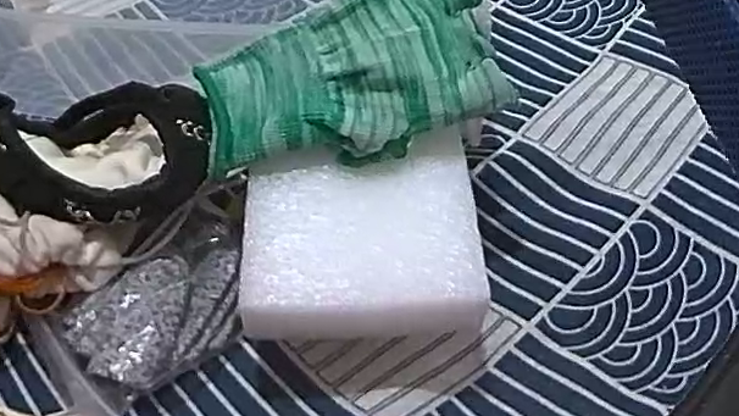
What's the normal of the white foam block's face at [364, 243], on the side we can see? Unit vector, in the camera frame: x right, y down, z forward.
(0.00, -0.53, -0.85)
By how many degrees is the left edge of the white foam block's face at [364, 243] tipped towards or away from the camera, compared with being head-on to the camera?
0°
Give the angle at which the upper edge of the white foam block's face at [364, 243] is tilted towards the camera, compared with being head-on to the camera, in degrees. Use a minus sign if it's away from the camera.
-29
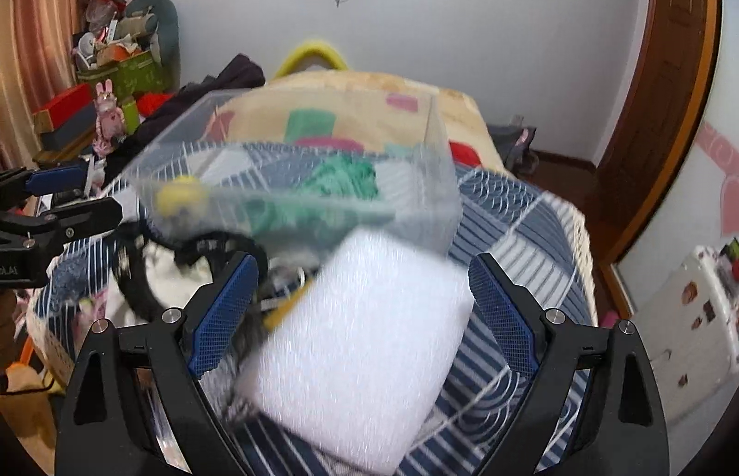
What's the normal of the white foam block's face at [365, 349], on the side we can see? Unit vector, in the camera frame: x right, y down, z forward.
(0.03, -0.55, -0.83)
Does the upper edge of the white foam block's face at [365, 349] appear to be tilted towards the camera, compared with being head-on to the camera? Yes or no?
no
